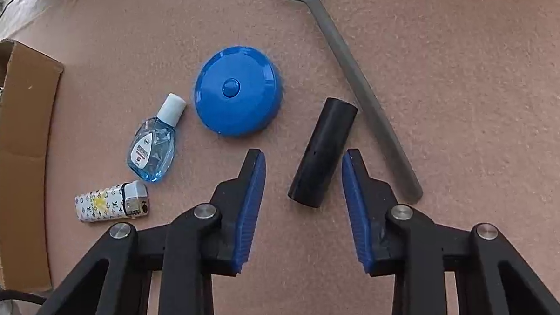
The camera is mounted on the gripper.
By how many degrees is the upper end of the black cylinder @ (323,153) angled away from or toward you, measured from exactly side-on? 2 degrees toward me.
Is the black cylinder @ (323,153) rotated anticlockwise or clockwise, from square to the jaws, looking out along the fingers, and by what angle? 23 degrees clockwise.
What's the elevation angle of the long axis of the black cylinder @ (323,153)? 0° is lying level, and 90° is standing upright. 1 degree.
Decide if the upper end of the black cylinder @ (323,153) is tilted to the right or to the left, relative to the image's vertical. To the right.
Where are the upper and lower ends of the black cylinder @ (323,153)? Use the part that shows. (342,100) and (303,205)
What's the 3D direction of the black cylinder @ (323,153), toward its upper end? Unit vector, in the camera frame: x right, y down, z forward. [0.36, -0.93, -0.10]
